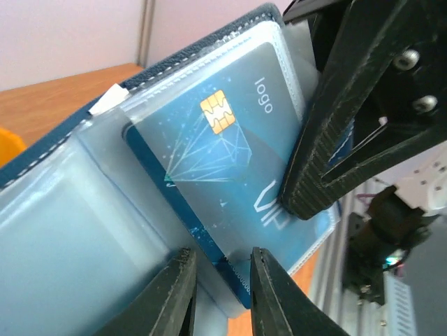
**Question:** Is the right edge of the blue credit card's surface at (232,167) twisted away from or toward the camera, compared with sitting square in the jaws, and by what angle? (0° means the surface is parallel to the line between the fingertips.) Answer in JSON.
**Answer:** {"direction": "away", "degrees": 30}

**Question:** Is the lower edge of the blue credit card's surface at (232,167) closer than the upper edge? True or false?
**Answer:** false

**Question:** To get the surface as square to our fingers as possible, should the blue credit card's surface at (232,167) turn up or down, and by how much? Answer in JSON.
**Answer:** {"turn": "down", "degrees": 13}

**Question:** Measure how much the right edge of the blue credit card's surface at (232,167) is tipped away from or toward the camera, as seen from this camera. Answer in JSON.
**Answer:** {"direction": "away", "degrees": 32}

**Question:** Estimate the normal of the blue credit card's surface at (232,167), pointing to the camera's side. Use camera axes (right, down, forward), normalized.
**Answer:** (0.50, 0.21, -0.84)

